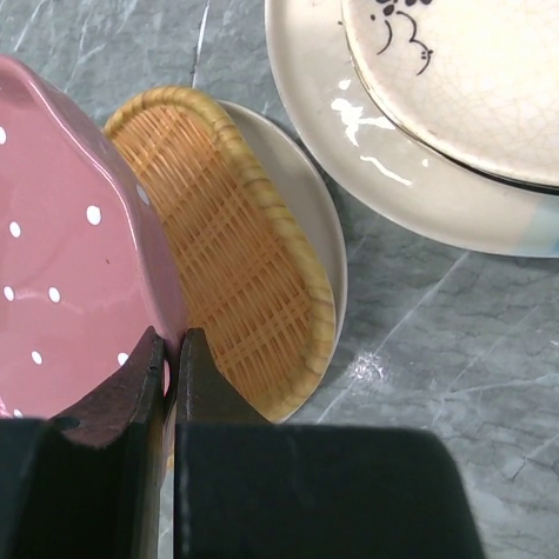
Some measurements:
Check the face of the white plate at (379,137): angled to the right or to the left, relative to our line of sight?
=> Left.
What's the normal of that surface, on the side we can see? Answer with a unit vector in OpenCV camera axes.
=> [-0.35, 0.02, -0.94]
